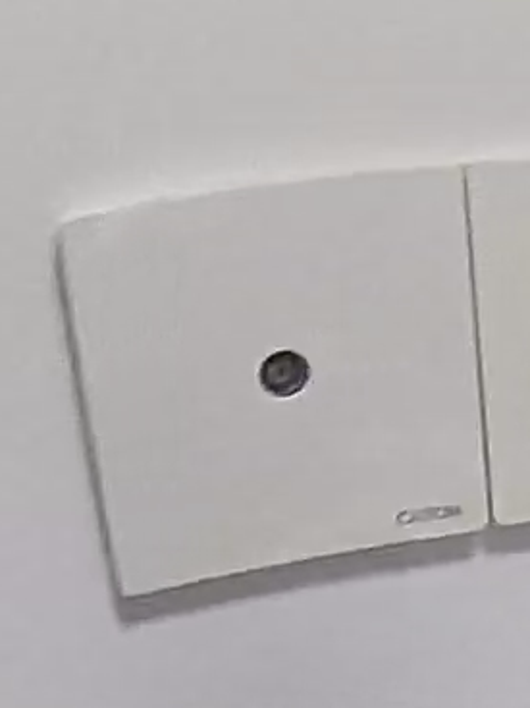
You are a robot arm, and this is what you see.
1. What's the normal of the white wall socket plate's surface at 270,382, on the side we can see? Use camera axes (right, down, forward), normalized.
(0.13, 0.09, -0.99)
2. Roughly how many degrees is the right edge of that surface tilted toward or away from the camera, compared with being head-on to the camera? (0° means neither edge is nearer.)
Away from the camera by 8°.
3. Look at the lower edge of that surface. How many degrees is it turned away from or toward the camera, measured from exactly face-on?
Away from the camera by 6°.
